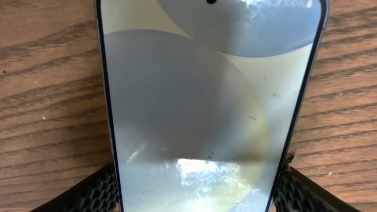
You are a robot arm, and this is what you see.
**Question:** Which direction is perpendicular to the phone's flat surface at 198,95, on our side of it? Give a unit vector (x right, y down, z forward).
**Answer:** (-0.03, 0.38, -0.93)

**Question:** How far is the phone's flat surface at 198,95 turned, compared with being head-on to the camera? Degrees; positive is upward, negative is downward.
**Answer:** -19

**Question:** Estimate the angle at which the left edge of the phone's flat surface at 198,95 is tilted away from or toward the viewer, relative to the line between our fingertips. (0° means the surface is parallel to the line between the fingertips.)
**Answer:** 1 deg away from the viewer

